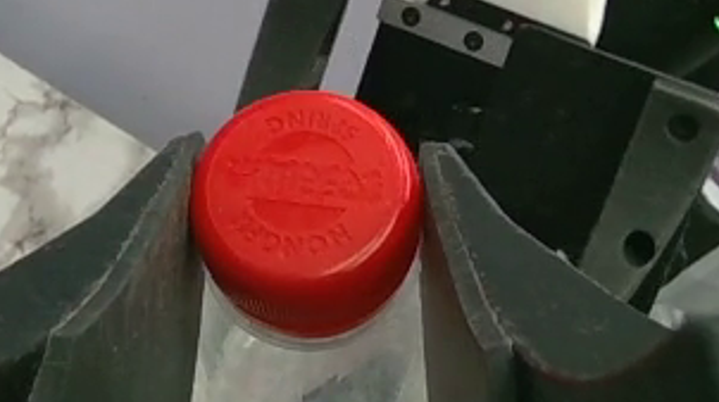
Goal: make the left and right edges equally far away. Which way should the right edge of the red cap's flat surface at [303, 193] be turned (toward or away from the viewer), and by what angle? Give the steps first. Normal (right, down, forward): [-0.01, -0.47, -0.88]
Result: turn it 4° away from the viewer
